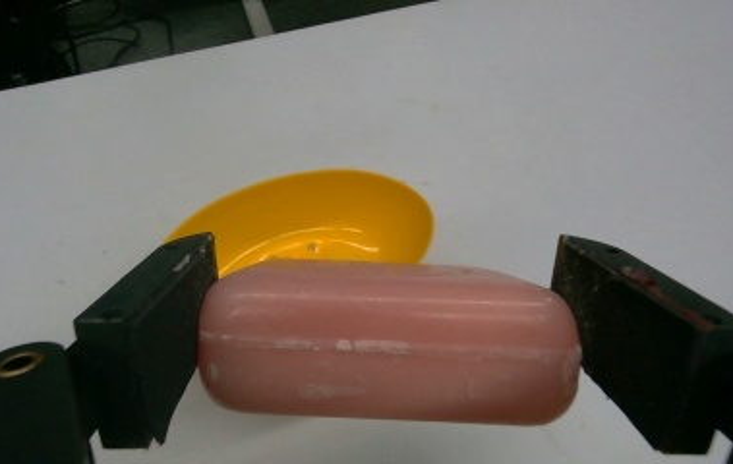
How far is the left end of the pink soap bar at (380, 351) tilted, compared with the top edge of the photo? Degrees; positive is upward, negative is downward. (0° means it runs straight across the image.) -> 5
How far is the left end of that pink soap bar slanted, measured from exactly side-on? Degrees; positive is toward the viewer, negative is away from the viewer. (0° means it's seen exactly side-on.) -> 5
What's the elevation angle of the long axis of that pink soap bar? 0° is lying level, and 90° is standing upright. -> 0°
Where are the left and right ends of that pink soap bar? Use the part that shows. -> (197, 334) and (580, 368)
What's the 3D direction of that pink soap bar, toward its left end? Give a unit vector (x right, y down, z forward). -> [-1.00, -0.08, -0.03]
